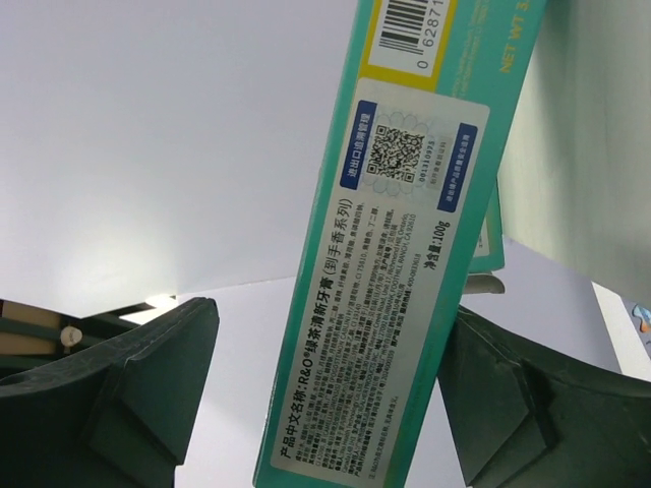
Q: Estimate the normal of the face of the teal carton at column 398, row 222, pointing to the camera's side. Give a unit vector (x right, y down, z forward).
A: x=-0.03, y=0.17, z=-0.98
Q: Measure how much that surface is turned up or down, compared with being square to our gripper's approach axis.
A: Up by 40 deg.
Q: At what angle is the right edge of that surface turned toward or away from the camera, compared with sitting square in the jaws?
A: Toward the camera by 2 deg.
